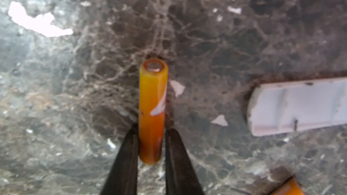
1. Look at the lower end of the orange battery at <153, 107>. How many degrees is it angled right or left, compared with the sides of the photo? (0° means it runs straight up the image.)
Left by 2°.
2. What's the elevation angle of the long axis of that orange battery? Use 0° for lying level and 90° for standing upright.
2°.
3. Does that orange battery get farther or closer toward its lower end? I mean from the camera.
Farther.
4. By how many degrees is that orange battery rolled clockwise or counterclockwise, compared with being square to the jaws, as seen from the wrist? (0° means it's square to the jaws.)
Clockwise by 2°.
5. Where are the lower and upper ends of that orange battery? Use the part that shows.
<151, 164> and <154, 58>
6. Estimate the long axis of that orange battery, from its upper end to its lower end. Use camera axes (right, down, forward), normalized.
x=-0.08, y=0.78, z=0.62
